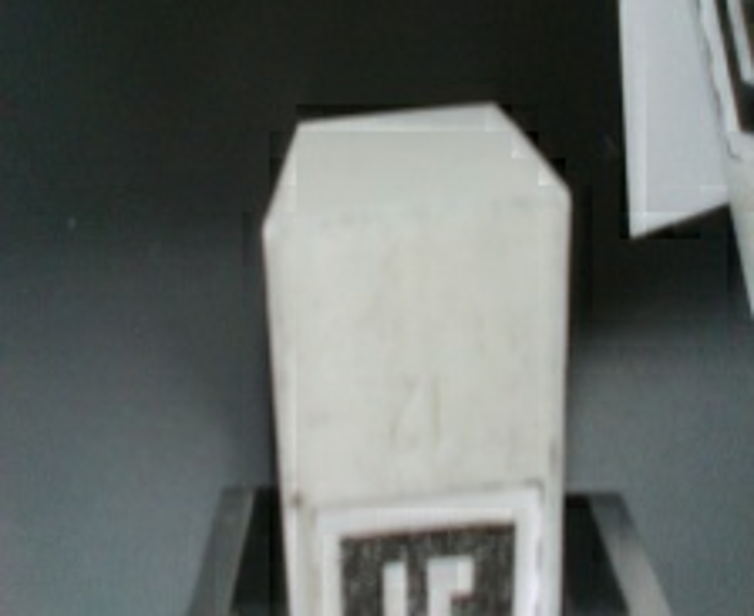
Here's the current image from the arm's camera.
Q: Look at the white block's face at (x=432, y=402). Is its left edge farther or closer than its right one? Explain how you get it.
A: Normal (right, down, forward): (0.08, 0.35, -0.93)
Result: Closer
